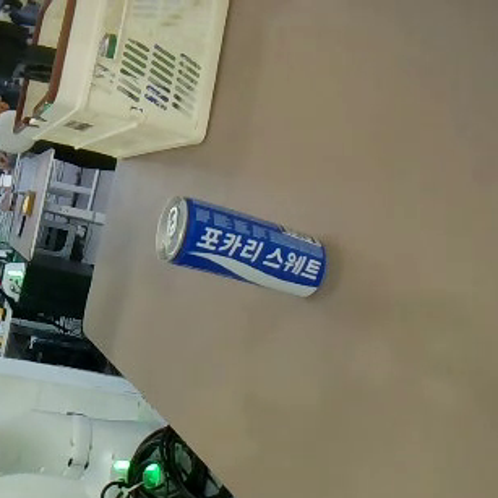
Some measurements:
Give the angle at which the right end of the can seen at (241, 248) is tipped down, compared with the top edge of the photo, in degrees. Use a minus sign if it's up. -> 17
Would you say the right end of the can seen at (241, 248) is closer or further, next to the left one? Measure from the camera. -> further
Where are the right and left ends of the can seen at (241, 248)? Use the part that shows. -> (324, 275) and (158, 225)
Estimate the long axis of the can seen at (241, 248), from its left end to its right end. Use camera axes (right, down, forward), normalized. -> [0.86, 0.25, 0.45]
